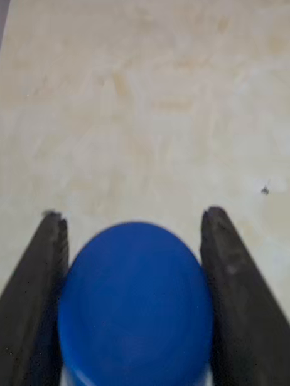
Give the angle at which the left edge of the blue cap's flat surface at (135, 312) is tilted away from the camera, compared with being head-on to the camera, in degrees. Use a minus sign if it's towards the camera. 3
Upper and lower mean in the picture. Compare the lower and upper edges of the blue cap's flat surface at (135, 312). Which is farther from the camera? Upper.
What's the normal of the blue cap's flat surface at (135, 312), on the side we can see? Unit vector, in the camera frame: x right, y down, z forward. x=-0.03, y=-0.44, z=-0.90
